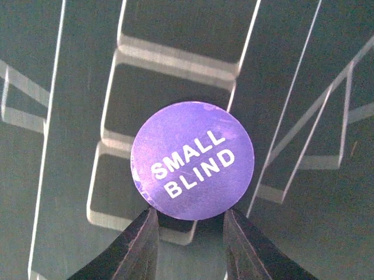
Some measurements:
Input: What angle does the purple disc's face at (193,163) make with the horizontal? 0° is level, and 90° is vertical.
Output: 3 degrees.
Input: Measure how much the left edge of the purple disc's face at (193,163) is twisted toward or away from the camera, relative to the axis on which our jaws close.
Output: 1 degree toward the camera.
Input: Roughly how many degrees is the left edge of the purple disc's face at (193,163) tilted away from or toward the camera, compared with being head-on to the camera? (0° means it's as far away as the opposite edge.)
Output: 2 degrees toward the camera.
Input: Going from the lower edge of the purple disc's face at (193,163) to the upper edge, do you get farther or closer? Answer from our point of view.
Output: Closer.
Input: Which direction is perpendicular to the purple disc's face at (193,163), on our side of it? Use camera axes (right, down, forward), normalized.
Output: [0.00, 0.16, -0.99]
